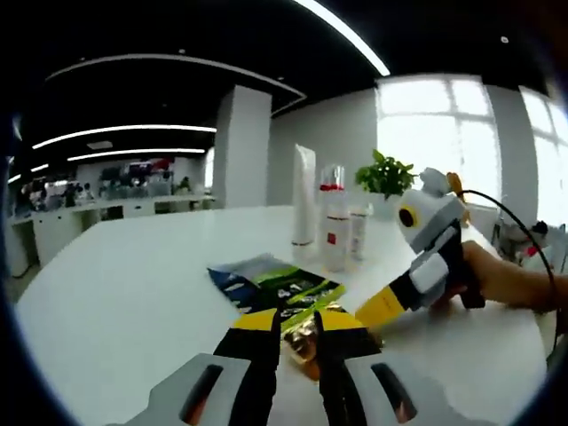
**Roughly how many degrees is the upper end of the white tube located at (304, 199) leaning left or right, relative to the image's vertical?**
1° right

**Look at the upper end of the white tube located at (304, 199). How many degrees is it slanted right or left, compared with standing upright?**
2° left

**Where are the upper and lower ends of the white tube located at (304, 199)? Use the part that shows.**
(304, 145) and (303, 253)

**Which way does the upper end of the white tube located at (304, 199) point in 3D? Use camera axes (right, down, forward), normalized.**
[0.00, -0.99, -0.11]

